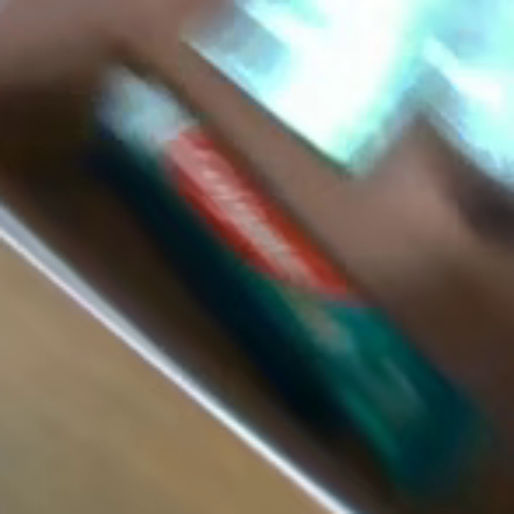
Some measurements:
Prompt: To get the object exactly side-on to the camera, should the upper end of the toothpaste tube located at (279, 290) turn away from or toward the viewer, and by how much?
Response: Turn it 8 deg toward the viewer

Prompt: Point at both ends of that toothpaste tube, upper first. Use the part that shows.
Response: (98, 91) and (452, 480)

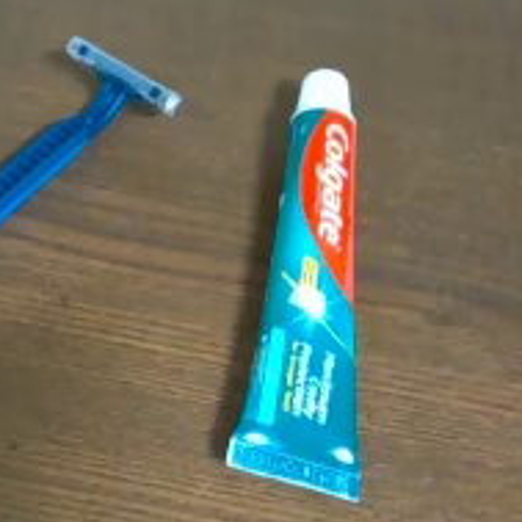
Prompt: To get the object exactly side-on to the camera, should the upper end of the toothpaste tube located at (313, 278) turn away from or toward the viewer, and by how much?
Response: Turn it 35 deg toward the viewer

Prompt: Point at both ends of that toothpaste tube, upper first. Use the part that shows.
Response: (331, 70) and (294, 491)

